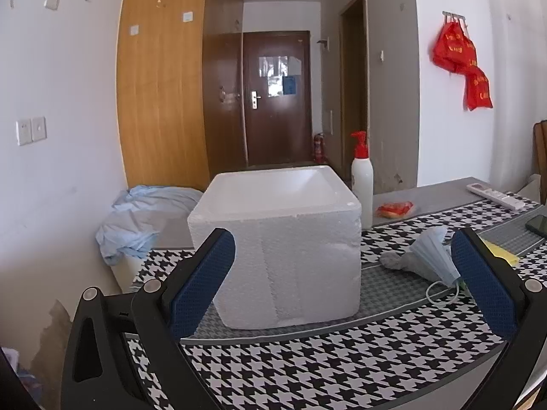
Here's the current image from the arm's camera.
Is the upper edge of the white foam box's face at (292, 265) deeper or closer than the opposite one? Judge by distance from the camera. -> Closer
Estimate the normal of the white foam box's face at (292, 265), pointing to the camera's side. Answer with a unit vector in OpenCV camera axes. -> [0.02, 0.39, -0.92]
